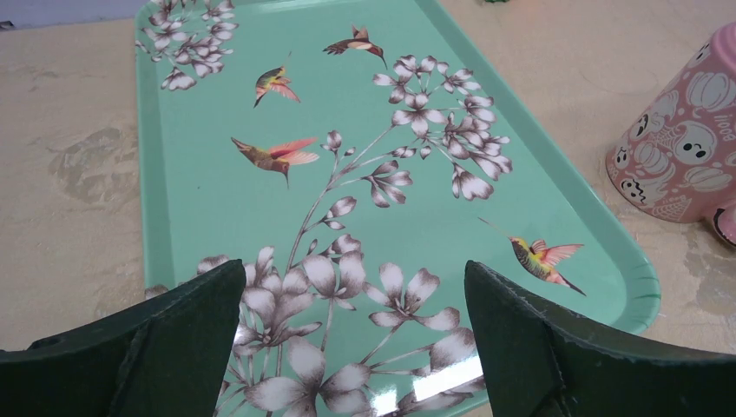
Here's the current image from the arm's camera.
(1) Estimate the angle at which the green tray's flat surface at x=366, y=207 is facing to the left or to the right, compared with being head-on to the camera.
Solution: 3 deg to the right.
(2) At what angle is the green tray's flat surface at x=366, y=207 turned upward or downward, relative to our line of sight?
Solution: 34 deg upward.
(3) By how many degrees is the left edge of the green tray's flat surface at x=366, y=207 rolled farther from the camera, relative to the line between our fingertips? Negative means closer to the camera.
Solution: -3
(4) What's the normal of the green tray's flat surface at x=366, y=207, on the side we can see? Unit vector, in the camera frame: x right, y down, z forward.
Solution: x=0.05, y=-0.55, z=-0.83
